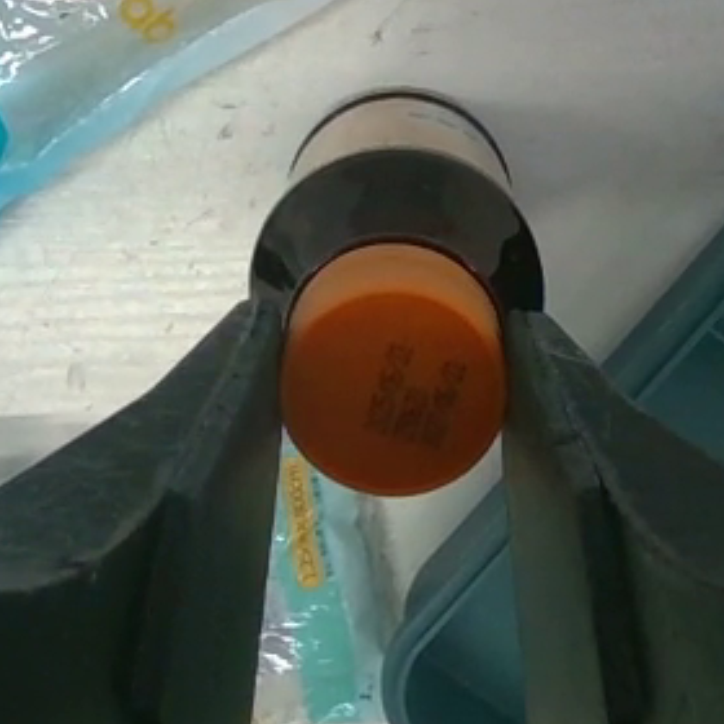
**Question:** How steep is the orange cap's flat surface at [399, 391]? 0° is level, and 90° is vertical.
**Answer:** 1°.

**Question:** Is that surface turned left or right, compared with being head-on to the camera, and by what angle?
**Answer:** 0°.

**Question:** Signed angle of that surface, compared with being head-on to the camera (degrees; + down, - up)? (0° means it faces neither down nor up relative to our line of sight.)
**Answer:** 23

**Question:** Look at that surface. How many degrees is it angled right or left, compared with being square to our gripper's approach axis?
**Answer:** 0°.

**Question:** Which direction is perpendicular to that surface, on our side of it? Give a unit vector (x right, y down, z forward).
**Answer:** [-0.04, 0.37, -0.93]

